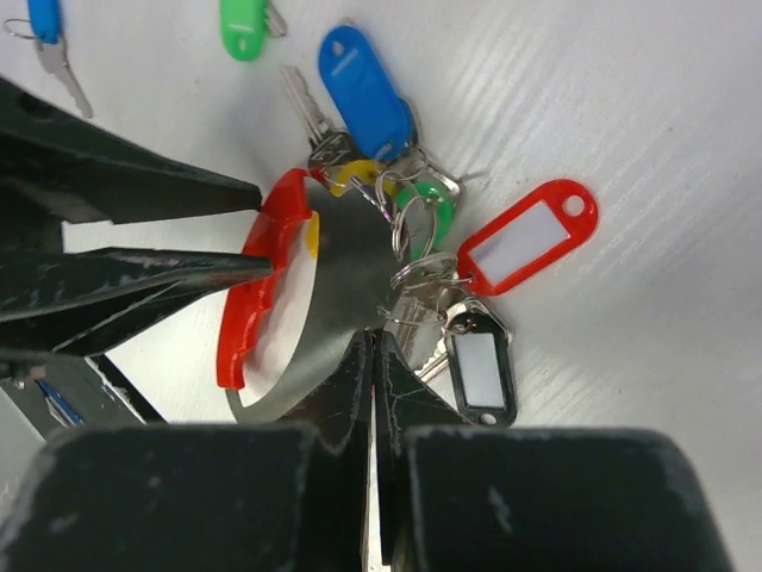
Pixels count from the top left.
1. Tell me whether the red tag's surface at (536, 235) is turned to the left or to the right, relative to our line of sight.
to the left
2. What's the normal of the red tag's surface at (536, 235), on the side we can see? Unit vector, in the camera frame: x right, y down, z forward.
(-0.48, 0.27, -0.84)
